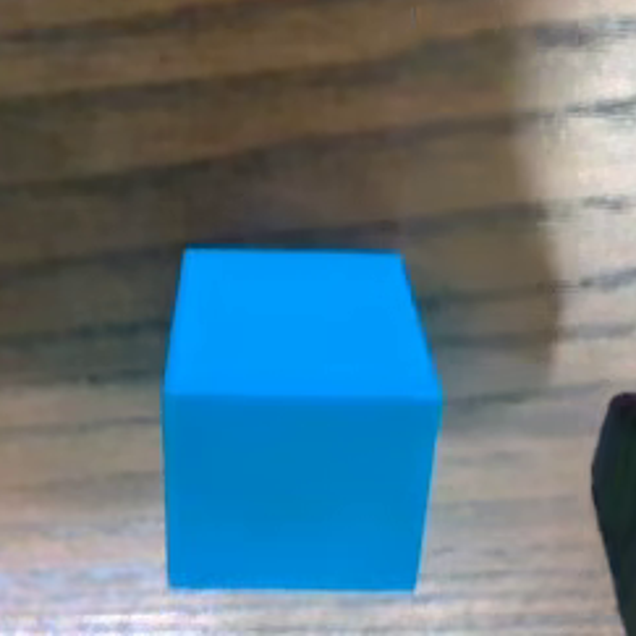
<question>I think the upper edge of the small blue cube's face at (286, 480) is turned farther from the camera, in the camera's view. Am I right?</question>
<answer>no</answer>
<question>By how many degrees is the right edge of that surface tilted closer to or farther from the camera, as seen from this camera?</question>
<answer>2° farther</answer>
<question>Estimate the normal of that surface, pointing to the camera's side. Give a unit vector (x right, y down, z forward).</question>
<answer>[0.07, 0.50, -0.86]</answer>
